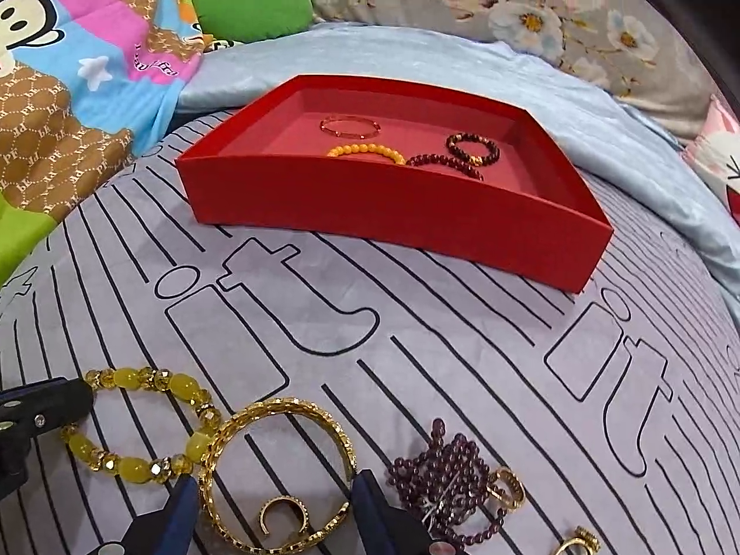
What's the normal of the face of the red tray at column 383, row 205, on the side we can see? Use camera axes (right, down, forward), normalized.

x=-0.19, y=0.69, z=-0.70

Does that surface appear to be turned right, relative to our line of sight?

no

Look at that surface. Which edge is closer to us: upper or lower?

the upper edge

